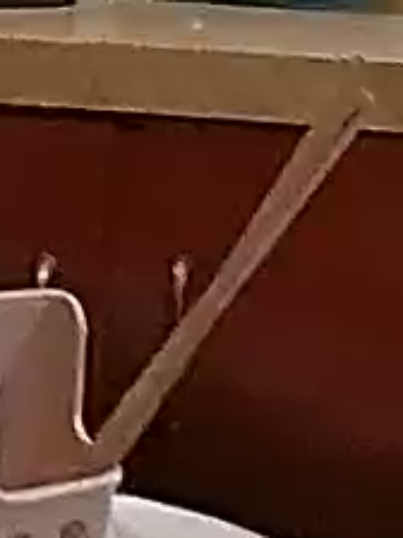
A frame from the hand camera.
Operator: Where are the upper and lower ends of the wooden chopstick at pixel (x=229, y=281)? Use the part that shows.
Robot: (x=359, y=90) and (x=91, y=467)
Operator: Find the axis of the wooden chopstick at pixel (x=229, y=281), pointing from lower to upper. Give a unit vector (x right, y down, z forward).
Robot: (0.59, -0.80, -0.10)
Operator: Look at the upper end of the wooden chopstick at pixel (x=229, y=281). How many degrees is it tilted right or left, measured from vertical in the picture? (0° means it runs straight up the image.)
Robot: 35 deg right
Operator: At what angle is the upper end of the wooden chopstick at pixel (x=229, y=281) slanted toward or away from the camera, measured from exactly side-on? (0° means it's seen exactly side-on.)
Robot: 6 deg toward the camera
